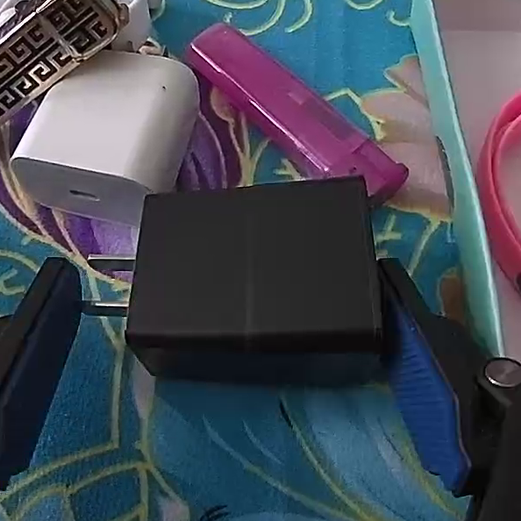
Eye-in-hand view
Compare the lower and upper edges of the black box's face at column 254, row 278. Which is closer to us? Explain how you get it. Normal (right, down, forward): x=-0.12, y=-0.44, z=-0.89
Result: the lower edge
